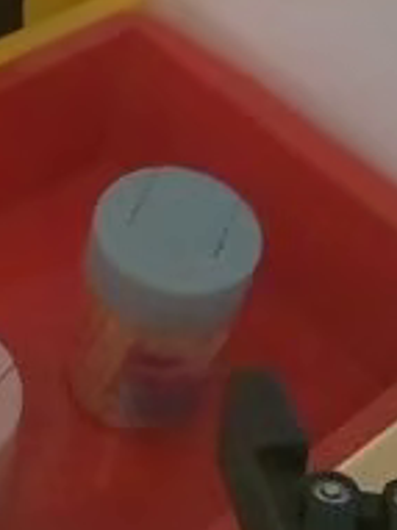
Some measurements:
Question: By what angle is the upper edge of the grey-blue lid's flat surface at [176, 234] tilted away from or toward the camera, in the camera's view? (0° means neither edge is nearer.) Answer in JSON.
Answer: {"direction": "away", "degrees": 38}

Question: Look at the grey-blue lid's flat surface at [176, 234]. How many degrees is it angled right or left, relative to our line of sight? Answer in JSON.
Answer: {"direction": "right", "degrees": 11}

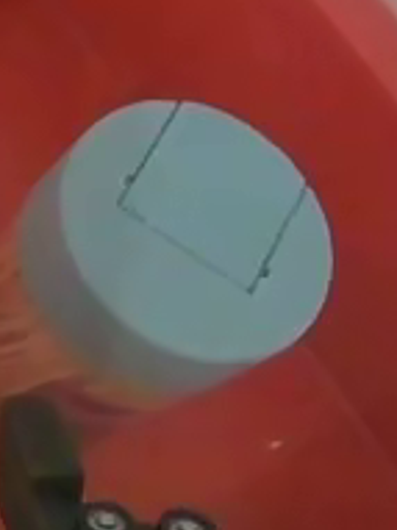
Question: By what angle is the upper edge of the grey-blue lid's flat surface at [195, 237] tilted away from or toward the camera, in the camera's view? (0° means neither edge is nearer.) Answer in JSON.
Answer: {"direction": "away", "degrees": 22}

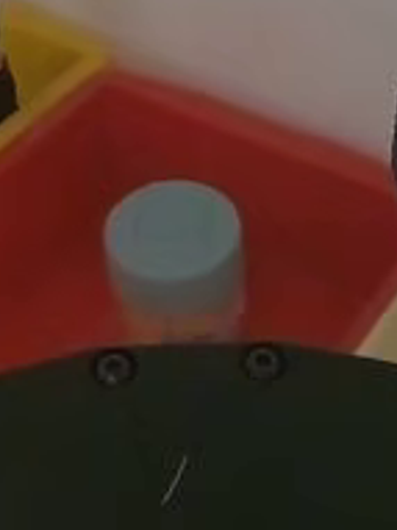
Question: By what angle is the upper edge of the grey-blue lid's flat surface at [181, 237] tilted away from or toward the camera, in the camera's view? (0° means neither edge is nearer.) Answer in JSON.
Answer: {"direction": "away", "degrees": 40}

